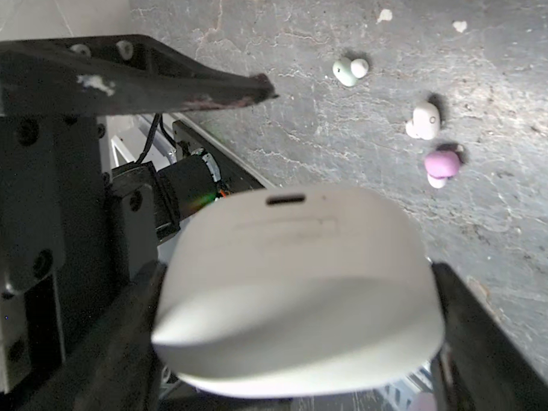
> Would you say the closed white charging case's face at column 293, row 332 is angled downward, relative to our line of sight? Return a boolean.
true
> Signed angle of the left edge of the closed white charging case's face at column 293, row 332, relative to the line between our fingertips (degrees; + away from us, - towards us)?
-1
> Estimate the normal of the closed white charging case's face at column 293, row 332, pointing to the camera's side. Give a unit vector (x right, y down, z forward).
x=-0.03, y=0.53, z=-0.85
